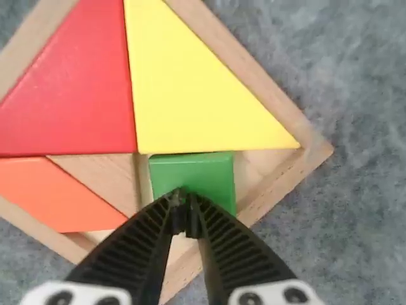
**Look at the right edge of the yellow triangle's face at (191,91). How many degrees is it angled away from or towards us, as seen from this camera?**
away by 3°

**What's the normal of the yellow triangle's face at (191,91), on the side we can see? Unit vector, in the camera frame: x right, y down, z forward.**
[0.09, 0.31, -0.95]

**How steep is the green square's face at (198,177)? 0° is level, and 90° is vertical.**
7°

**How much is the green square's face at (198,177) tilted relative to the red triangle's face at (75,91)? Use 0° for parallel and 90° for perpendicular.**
3°

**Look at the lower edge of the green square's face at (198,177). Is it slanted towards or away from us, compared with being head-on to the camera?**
away

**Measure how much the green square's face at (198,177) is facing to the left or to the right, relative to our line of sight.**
left by 1°

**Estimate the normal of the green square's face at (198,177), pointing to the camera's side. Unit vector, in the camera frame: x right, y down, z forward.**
[0.01, 0.33, -0.94]

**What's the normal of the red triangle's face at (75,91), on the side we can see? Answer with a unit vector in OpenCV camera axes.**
[0.06, 0.32, -0.95]

